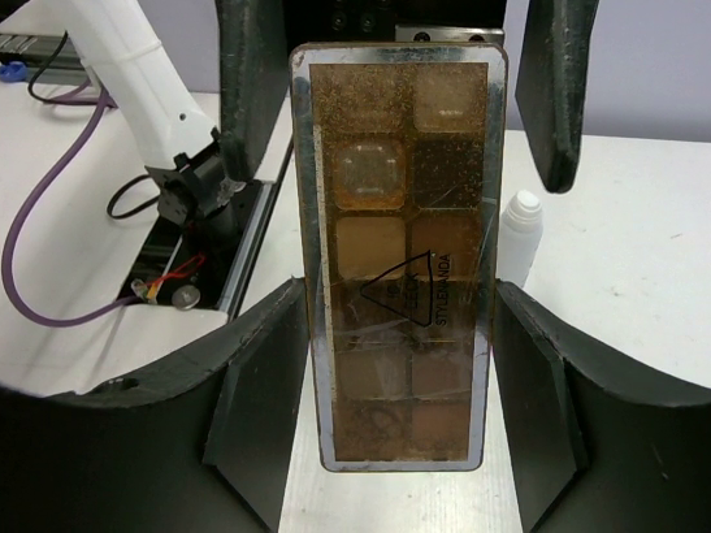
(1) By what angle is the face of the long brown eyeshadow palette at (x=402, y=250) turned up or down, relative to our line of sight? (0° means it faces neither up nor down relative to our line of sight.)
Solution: 21° down
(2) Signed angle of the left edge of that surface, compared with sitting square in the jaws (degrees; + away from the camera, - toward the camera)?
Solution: -1
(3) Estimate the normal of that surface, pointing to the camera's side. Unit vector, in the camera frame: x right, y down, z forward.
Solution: (-0.08, 0.39, -0.92)
